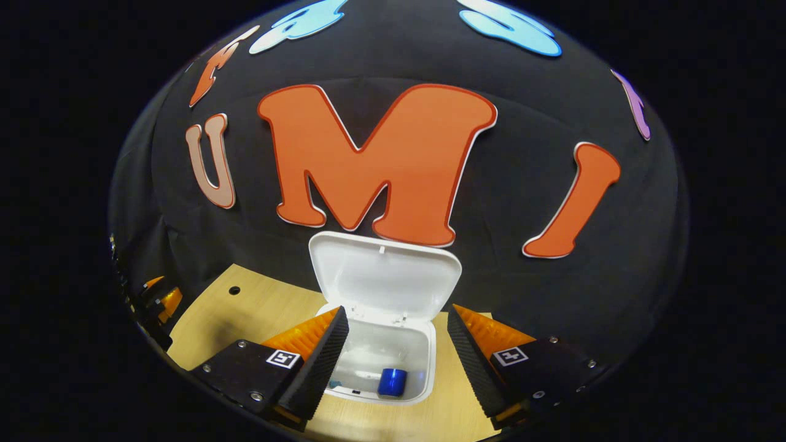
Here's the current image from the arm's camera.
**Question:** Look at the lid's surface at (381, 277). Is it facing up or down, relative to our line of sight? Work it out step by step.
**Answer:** Normal (right, down, forward): [-0.17, 0.55, -0.81]
Result: down

